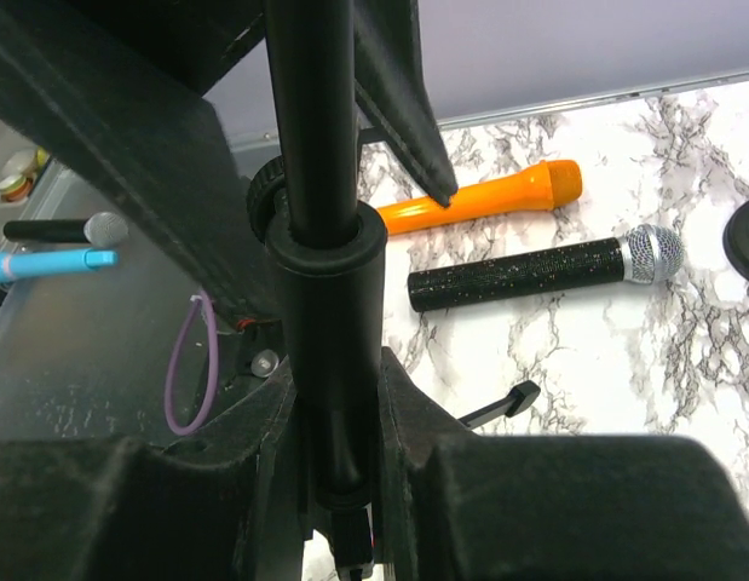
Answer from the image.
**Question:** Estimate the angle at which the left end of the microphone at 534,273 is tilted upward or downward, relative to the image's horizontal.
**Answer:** down by 10°

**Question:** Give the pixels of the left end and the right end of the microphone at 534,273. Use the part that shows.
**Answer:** 409,294 and 683,248

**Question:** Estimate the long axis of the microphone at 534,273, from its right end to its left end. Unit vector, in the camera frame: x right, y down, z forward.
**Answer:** [-0.94, 0.16, 0.29]

